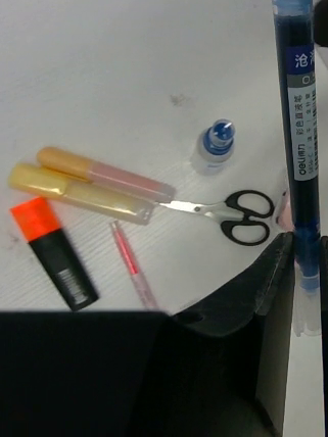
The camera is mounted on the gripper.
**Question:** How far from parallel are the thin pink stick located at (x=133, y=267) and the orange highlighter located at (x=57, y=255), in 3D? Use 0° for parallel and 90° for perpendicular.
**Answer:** 5°

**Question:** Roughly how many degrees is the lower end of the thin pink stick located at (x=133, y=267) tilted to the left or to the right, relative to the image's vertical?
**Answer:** 24° right

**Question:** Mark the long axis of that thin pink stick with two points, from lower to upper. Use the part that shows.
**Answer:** (x=152, y=311) and (x=113, y=222)

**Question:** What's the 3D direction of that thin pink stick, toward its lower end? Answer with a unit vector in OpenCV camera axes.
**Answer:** x=0.38, y=0.92, z=-0.03

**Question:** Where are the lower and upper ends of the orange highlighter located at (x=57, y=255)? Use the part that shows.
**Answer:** (x=86, y=306) and (x=25, y=201)

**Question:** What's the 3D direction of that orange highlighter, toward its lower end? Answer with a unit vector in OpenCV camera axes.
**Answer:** x=0.46, y=0.89, z=-0.01

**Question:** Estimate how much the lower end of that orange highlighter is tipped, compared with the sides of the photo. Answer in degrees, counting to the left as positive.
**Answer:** -30

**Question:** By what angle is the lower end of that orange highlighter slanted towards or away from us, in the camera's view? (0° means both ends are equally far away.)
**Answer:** 2° towards

